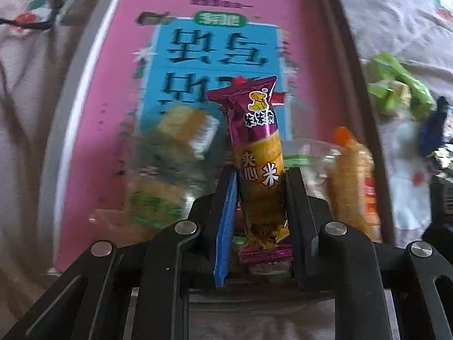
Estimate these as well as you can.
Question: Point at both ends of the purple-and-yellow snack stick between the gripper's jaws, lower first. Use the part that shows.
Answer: 272,248 and 245,77

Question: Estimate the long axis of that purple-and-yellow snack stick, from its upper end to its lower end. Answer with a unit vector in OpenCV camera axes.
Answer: [0.15, 0.98, 0.10]

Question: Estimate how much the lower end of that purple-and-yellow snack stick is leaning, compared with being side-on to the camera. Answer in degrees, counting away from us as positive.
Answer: 6

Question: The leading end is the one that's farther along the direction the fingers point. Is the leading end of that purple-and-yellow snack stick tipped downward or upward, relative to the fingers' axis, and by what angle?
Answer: 67° upward

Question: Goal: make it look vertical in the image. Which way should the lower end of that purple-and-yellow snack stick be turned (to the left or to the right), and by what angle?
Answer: Turn it 9° to the left

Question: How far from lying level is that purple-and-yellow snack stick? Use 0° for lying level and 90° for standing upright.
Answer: 22°

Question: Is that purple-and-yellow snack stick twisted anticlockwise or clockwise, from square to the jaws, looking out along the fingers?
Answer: Anticlockwise

